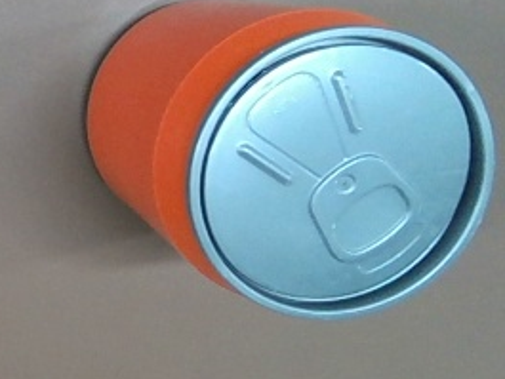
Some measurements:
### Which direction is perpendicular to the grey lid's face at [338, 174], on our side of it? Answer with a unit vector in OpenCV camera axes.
x=0.41, y=0.29, z=-0.86

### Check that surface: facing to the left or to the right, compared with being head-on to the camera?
Right.

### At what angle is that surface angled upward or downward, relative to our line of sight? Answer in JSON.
{"direction": "down", "degrees": 18}

